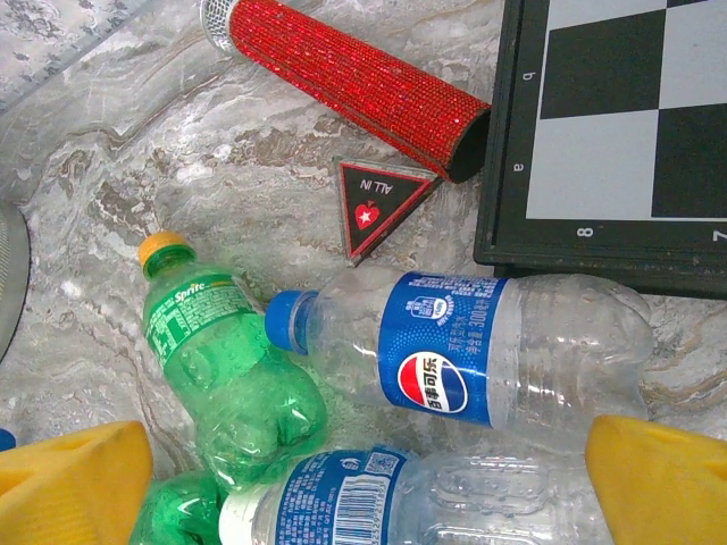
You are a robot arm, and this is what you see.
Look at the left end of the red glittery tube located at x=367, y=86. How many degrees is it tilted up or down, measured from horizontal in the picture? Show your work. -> Ends: left x=232, y=10; right x=487, y=156
Result: up by 30°
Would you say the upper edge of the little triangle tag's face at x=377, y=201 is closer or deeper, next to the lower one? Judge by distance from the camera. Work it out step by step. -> Normal (right, down, forward): x=-0.48, y=-0.19, z=-0.86
Result: deeper
